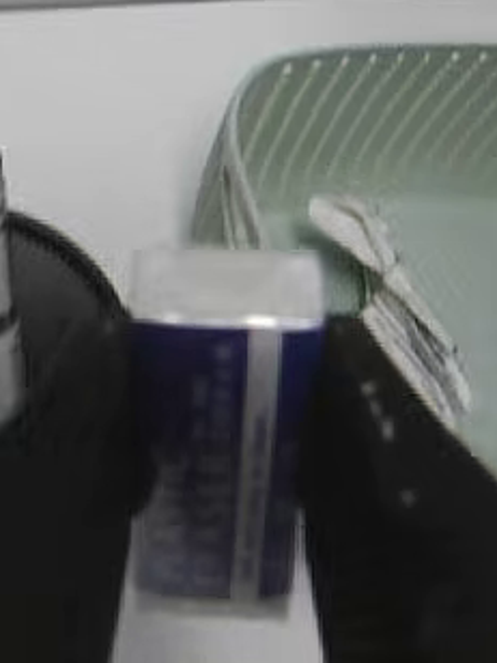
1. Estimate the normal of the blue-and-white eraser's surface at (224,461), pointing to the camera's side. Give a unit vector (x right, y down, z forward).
[0.00, 0.68, -0.73]
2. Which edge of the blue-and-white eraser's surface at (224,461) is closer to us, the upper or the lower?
Upper.
